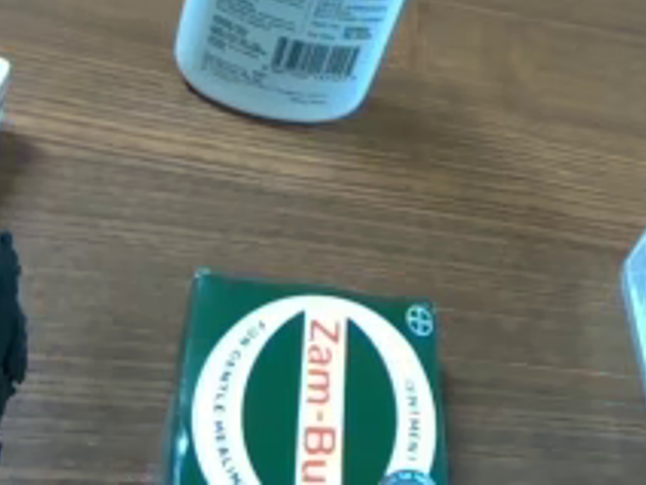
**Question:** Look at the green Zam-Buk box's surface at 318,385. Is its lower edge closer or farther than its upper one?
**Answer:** closer

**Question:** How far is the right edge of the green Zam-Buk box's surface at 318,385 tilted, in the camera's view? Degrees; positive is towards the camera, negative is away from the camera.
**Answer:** -14

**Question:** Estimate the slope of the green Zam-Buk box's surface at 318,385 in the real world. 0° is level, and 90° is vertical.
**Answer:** 2 deg

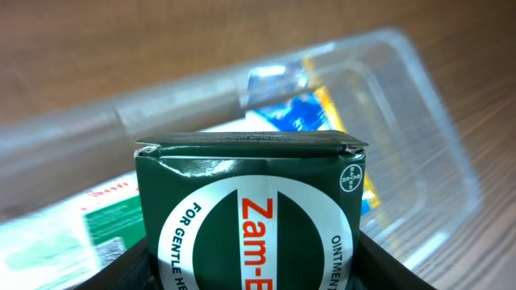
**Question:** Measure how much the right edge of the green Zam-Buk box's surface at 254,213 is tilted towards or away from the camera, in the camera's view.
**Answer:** 1 deg towards the camera

